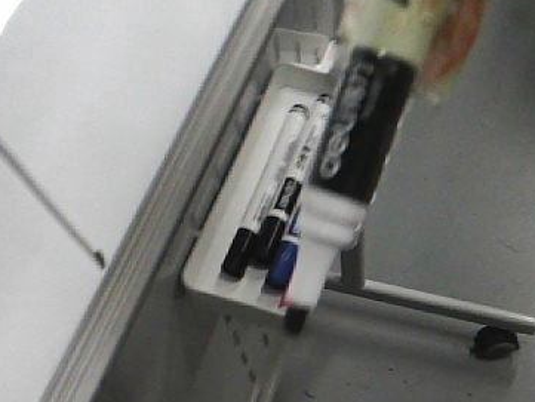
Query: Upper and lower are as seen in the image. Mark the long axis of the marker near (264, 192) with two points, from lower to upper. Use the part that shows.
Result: (229, 276) and (301, 104)
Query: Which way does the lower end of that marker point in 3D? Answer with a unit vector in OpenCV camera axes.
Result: x=-0.33, y=0.78, z=-0.53
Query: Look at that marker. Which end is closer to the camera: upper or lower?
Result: Lower.
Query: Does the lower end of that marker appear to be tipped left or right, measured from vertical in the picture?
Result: Left.
